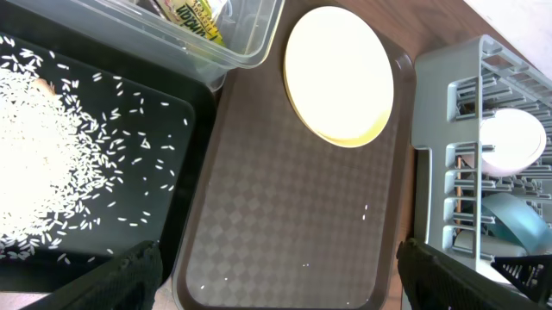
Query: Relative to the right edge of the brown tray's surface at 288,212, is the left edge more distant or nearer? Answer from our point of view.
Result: Nearer.
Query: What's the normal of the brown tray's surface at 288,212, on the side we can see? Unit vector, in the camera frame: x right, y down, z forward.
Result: x=0.48, y=-0.05, z=-0.88
